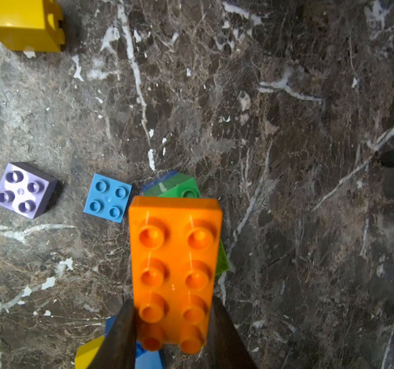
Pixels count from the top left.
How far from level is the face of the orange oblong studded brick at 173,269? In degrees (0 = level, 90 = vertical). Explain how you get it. Normal (right, down, forward): x=0.12, y=0.28, z=-0.95
Up: x=0.29, y=0.12, z=-0.95
Result: 13 degrees
